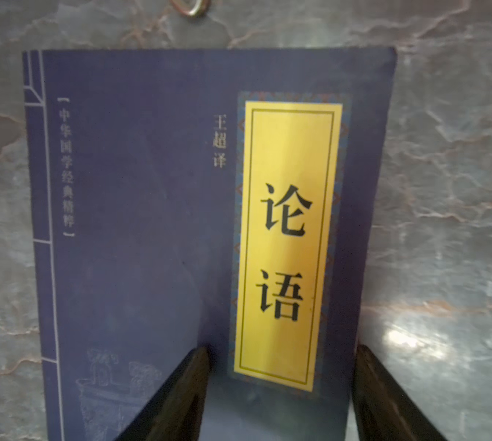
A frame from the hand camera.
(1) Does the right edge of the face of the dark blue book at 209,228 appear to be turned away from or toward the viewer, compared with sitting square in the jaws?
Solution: Toward
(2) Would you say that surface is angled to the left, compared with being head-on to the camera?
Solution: Yes
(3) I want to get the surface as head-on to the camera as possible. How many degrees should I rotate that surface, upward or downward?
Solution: Turn it 9 deg up
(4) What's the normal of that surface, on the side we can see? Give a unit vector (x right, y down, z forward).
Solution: x=-0.29, y=0.12, z=-0.95
